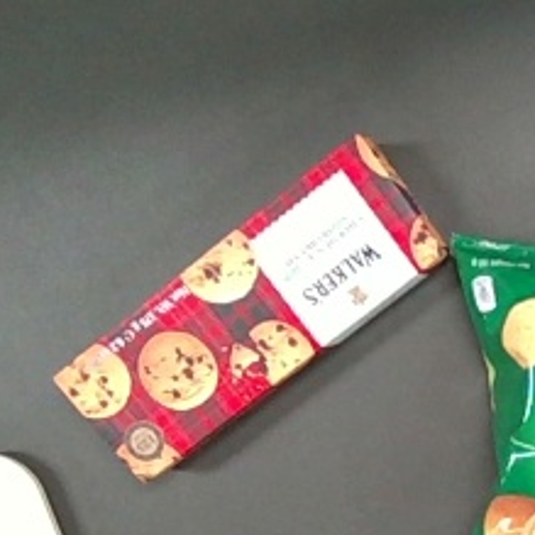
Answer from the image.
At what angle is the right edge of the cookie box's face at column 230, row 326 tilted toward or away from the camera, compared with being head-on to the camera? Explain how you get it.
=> Normal (right, down, forward): x=-0.29, y=0.08, z=-0.95
Result: toward by 19 degrees
